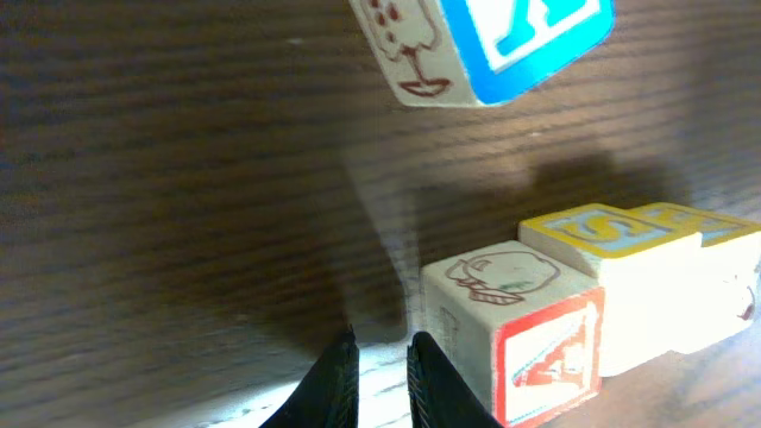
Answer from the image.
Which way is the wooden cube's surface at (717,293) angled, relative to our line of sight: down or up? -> Down.
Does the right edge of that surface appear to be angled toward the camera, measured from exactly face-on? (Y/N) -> N
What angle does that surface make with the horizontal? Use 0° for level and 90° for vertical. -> 1 deg.
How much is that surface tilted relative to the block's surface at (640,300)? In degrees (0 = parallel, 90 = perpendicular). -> 2 deg.
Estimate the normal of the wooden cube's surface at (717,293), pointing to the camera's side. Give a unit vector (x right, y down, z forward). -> x=0.35, y=0.27, z=-0.90
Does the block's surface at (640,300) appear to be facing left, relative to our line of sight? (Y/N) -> N
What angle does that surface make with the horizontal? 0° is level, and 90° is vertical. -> 2 deg.
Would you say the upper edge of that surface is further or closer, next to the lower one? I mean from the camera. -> Closer.
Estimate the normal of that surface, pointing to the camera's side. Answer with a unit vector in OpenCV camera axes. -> x=0.35, y=0.23, z=-0.91
